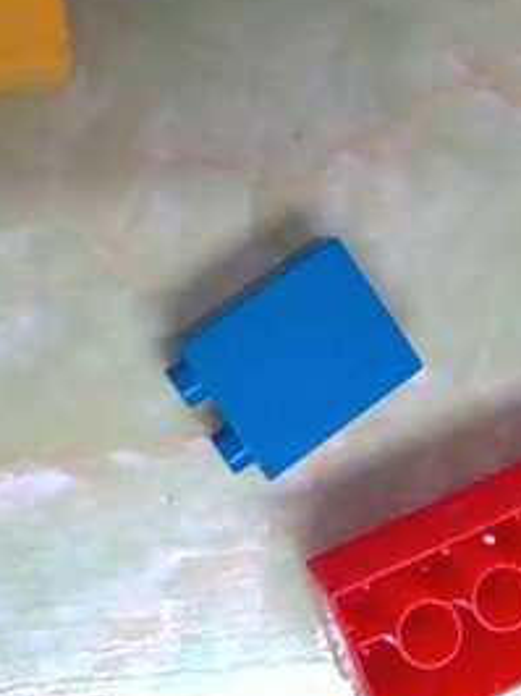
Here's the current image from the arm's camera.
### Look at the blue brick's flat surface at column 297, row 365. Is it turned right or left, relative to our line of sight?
right

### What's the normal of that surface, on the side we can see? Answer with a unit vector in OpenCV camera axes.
[0.18, 0.11, -0.98]

